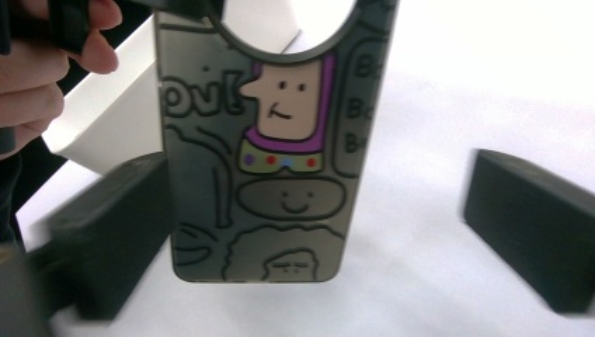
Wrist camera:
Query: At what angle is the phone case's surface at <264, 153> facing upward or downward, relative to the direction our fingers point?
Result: 8° downward
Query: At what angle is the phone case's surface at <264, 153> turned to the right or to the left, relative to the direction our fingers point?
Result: 7° to the right
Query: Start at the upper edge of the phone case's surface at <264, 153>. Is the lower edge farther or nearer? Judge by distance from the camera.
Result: farther
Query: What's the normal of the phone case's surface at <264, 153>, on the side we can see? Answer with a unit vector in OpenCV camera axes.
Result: x=0.13, y=0.43, z=-0.89
